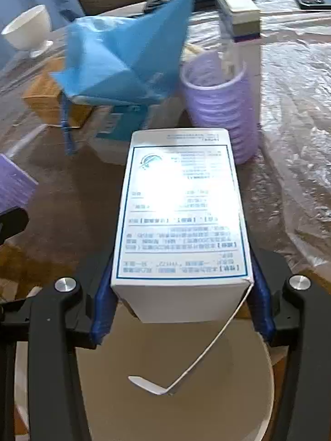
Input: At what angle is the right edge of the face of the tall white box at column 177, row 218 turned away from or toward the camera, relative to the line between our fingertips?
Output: 3° toward
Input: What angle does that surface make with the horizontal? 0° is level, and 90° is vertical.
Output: 13°
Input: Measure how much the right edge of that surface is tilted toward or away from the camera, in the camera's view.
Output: 5° toward
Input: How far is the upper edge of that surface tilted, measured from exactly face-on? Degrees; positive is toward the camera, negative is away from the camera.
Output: -28
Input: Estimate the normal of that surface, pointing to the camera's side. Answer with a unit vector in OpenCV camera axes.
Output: (-0.11, -0.46, -0.88)
